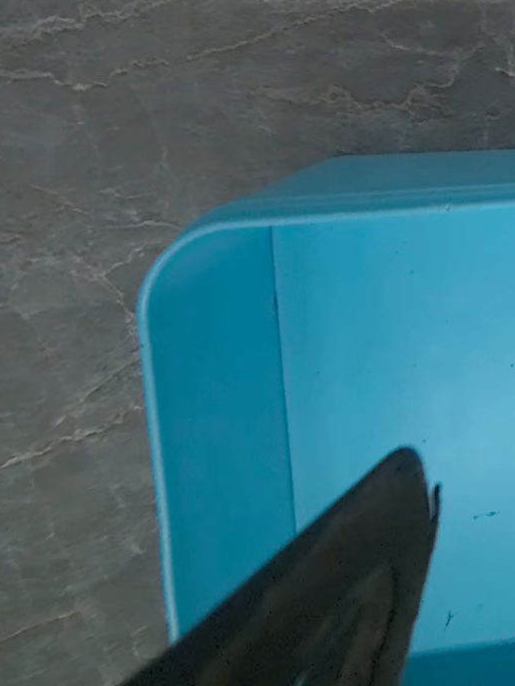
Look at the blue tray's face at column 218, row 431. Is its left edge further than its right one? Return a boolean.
False
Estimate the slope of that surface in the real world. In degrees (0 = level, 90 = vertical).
86 deg
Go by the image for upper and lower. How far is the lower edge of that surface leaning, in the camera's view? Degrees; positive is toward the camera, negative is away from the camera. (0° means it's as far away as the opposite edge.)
-2
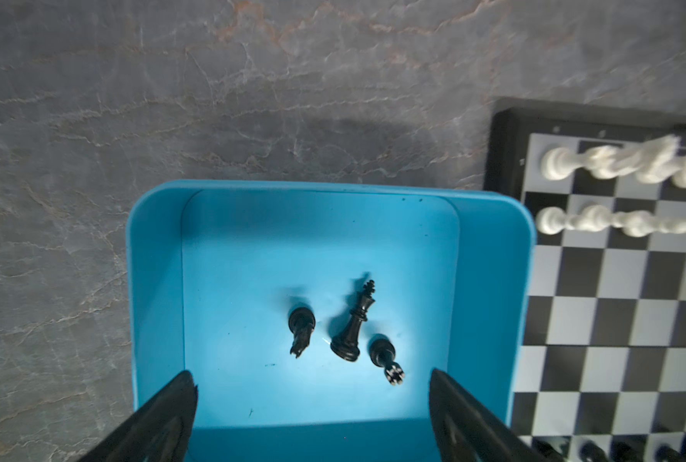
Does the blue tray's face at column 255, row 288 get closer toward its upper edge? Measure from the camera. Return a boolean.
True
